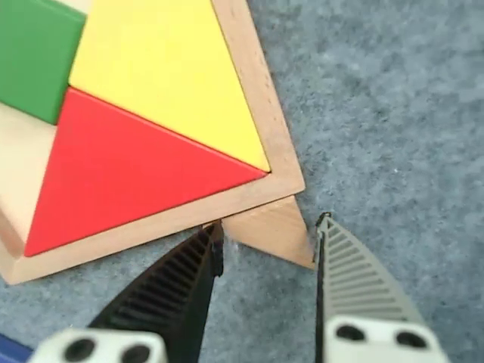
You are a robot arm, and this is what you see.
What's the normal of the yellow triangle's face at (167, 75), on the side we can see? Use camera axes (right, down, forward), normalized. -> x=0.03, y=0.33, z=-0.94
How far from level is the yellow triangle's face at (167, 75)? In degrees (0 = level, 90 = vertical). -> 3°.
